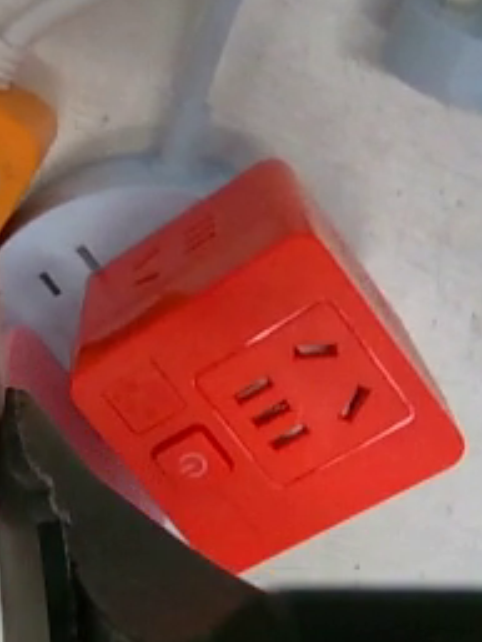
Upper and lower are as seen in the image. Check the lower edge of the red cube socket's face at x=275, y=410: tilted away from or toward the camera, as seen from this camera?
away
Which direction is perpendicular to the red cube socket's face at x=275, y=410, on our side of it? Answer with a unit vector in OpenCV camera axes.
[0.06, 0.37, -0.93]
